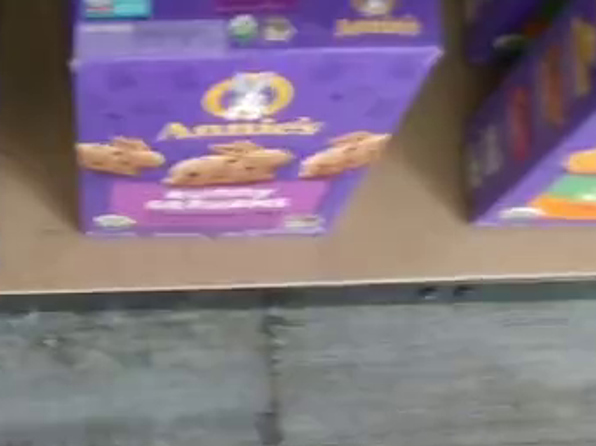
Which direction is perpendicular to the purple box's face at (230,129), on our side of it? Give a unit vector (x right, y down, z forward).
(0.07, 0.94, -0.35)
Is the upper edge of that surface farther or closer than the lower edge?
Closer.
